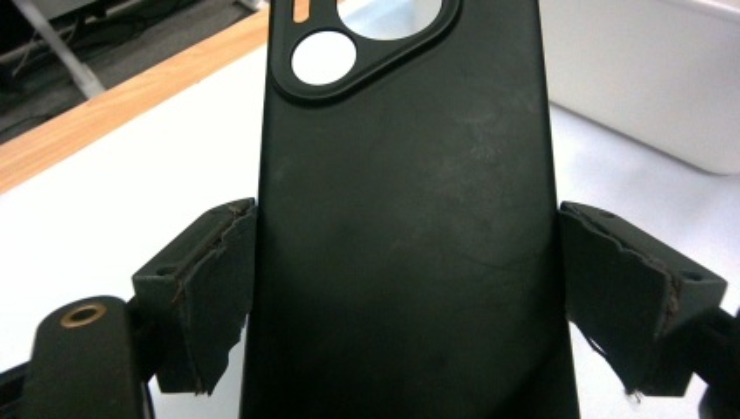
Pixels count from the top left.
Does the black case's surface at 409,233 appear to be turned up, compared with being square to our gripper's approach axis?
Yes
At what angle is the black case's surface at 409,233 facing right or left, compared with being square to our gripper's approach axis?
Left by 1 degree
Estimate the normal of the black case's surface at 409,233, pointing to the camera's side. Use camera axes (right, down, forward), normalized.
[-0.01, -0.18, -0.98]
